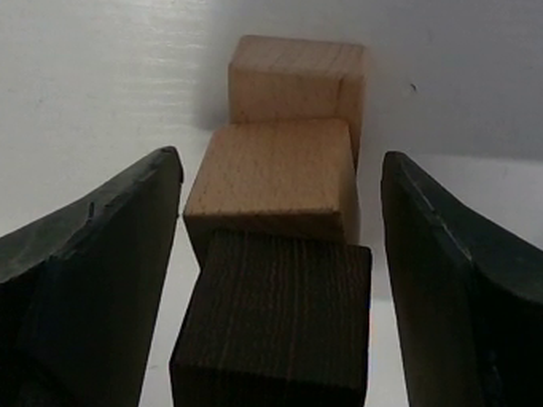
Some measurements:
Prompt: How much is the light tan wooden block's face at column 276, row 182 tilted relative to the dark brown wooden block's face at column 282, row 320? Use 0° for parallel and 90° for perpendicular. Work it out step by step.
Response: Normal (right, down, forward): [-0.15, -0.73, -0.66]
Other normal: [0.00, -0.71, -0.70]
Result: 9°.

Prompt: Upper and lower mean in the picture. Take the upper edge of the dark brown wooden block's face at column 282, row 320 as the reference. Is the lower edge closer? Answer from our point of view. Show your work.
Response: Normal (right, down, forward): [0.00, -0.71, -0.70]
Result: Yes.

